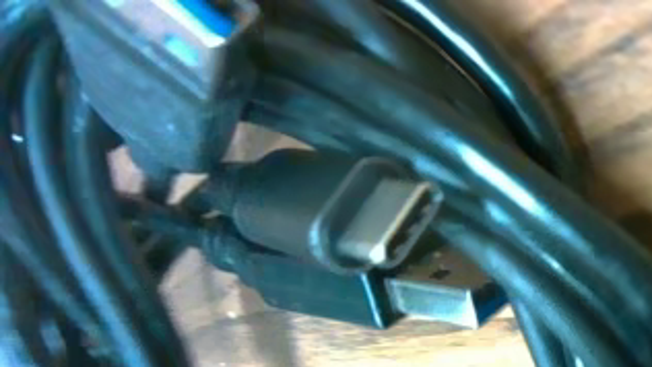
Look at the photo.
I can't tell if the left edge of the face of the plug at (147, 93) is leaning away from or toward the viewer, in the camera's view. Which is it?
Away.
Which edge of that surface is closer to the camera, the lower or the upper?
Upper.
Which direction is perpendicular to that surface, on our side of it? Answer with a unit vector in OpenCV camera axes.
[-0.68, 0.48, -0.56]
